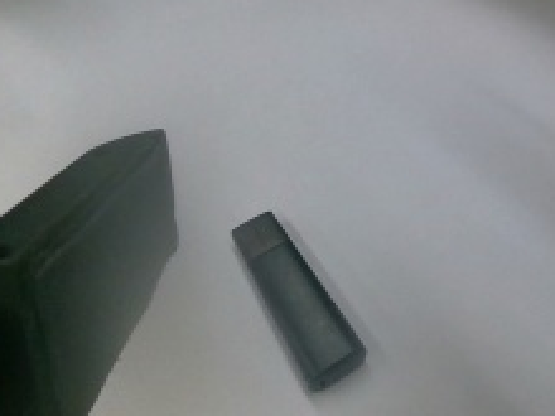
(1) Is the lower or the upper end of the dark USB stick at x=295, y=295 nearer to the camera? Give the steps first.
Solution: Ends: upper x=252, y=218; lower x=341, y=378
Axis, lower to upper (right, down, forward): [-0.41, -0.67, 0.62]
Result: Lower
